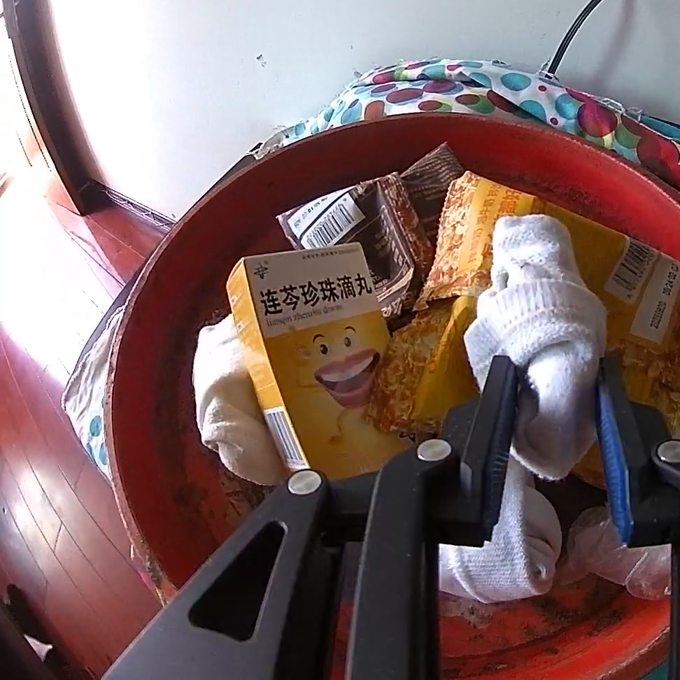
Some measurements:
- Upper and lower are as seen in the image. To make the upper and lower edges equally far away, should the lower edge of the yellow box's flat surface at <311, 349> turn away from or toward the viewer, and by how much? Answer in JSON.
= {"turn": "away", "degrees": 7}
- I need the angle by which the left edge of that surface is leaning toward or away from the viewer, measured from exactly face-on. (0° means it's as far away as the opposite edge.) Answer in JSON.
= {"direction": "toward", "degrees": 9}
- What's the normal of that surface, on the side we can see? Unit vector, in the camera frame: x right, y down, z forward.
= x=0.22, y=-0.14, z=-0.97
